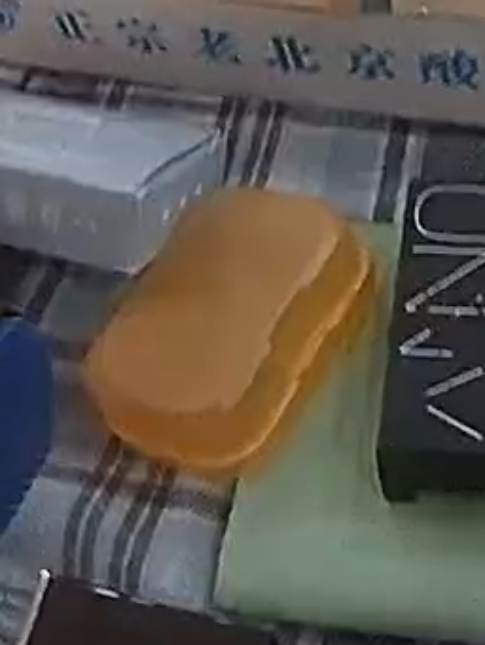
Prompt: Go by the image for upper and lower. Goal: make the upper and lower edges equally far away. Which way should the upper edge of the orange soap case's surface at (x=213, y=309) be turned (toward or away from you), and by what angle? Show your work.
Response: Normal (right, down, forward): (-0.36, -0.53, -0.77)
Result: turn it toward me by 35°

